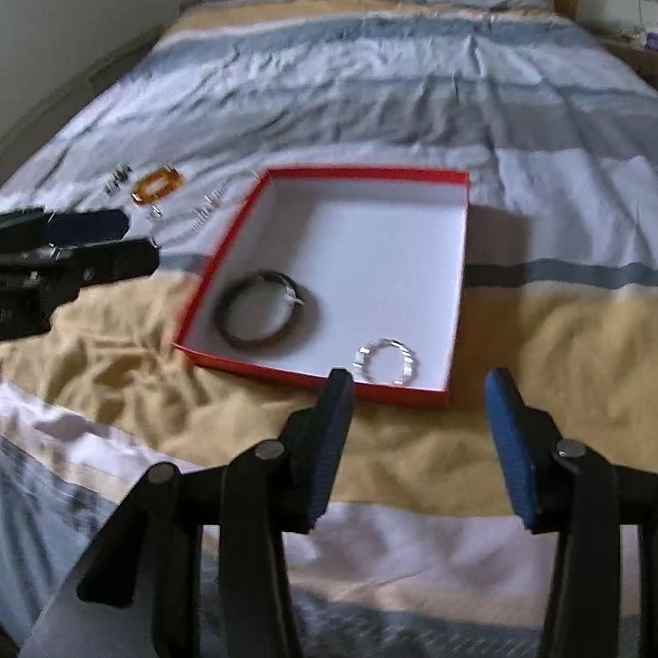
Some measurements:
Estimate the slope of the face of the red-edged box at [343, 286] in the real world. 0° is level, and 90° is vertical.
2°.
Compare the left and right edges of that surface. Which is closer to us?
The right edge.
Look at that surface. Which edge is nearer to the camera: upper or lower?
The lower edge.
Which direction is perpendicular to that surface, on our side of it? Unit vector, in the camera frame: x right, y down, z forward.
x=-0.24, y=-0.50, z=-0.83
